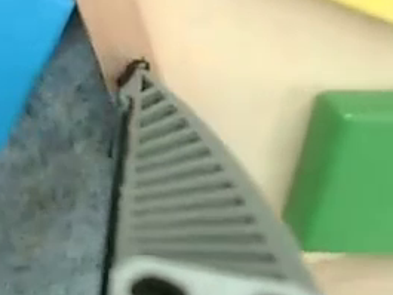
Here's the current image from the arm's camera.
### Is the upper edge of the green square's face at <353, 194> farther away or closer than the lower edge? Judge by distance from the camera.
Closer.

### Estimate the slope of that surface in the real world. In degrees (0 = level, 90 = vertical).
6°.

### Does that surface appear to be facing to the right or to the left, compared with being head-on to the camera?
Right.

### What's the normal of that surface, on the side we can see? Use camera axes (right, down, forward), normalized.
(0.23, 0.58, -0.78)

